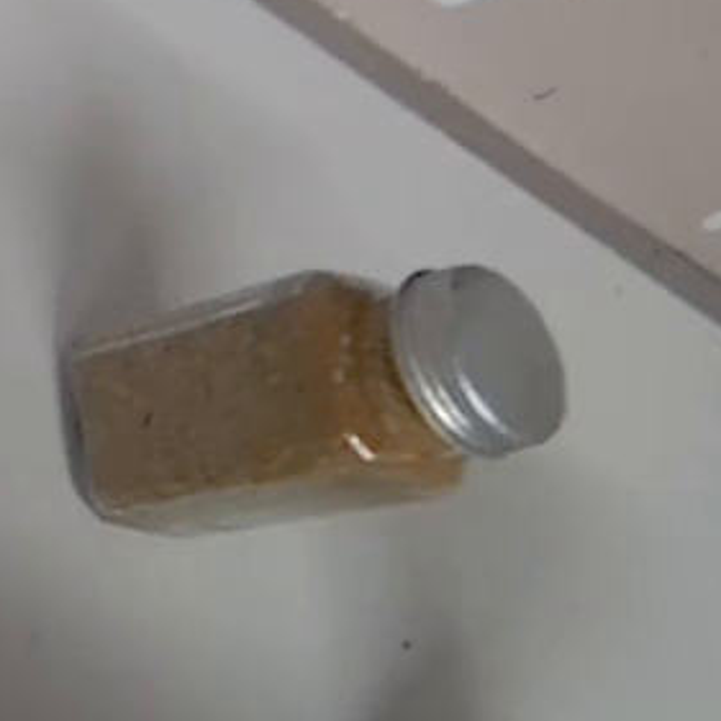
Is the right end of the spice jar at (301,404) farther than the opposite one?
No.
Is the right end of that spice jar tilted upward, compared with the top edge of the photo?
Yes.
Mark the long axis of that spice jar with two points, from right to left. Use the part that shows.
(556,349) and (72,454)
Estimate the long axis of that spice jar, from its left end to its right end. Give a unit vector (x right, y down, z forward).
(0.86, -0.26, -0.44)
